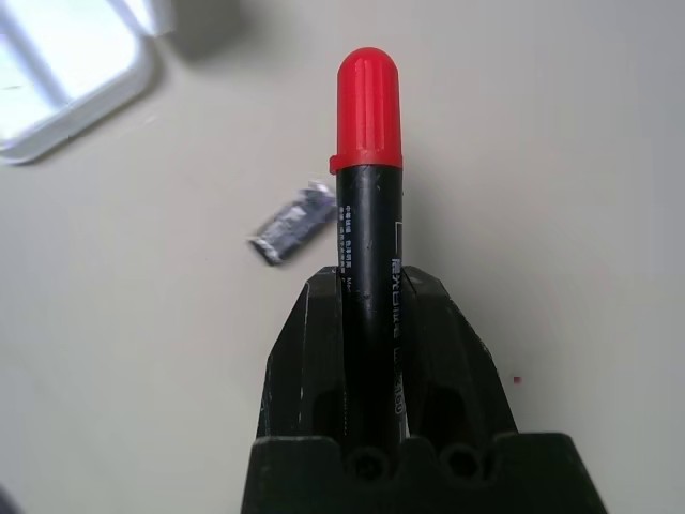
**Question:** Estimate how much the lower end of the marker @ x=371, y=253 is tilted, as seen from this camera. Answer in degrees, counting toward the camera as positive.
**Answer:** 2

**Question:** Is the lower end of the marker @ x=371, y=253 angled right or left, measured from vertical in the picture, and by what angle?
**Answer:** right by 2 degrees

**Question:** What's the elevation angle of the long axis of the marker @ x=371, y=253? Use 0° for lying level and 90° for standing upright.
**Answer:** 1 degree

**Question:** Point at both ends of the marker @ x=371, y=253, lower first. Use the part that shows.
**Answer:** x=376, y=457 and x=364, y=48

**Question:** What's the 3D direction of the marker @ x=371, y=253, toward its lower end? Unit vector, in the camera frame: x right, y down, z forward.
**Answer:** x=0.03, y=1.00, z=-0.02

